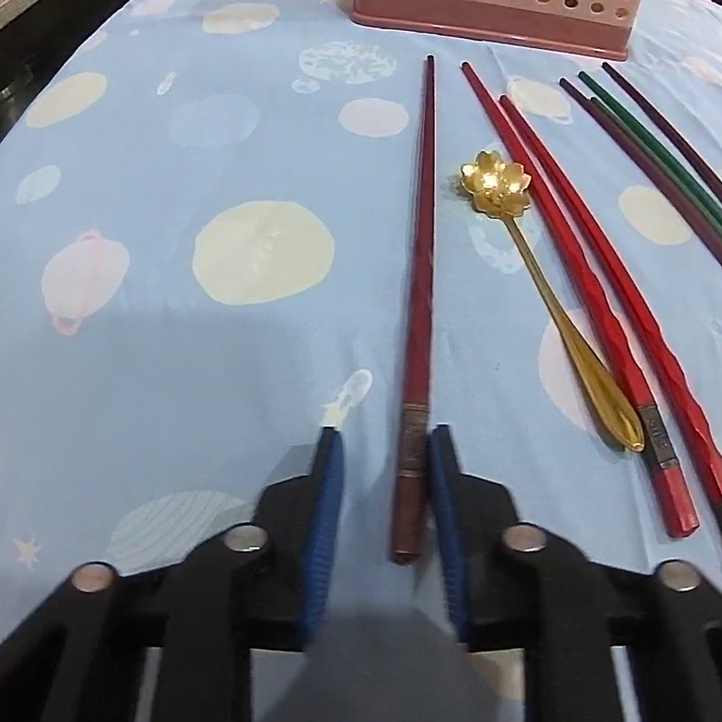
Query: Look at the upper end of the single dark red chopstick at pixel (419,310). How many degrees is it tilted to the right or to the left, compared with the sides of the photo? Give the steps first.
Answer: Ends: upper (429,56); lower (404,564)
Result: 3 degrees right.
